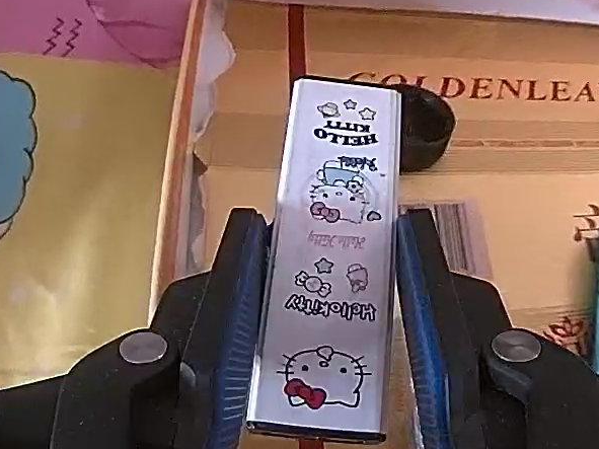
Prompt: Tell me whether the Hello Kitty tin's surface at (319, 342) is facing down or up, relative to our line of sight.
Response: up

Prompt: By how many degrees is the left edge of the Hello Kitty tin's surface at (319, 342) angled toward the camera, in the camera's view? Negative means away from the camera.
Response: 2

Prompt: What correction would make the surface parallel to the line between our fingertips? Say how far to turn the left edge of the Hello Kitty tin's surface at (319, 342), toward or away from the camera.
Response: turn it 2 degrees away from the camera

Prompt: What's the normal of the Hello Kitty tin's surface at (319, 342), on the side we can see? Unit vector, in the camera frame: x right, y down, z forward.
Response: [0.01, -0.35, -0.94]

